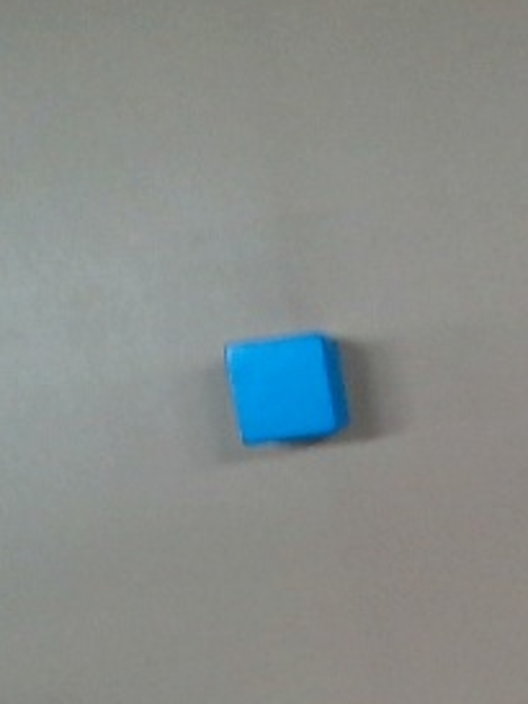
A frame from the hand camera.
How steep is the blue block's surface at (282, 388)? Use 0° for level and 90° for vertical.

2°.

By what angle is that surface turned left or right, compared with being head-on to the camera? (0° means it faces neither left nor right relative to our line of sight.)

Left by 10°.

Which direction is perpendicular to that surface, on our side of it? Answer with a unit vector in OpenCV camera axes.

(-0.18, -0.02, -0.98)

